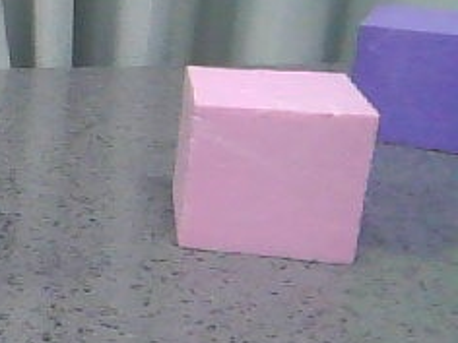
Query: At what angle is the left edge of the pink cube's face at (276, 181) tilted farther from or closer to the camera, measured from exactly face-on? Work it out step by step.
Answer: Normal (right, down, forward): (0.06, 0.35, -0.94)
Result: 6 deg closer.
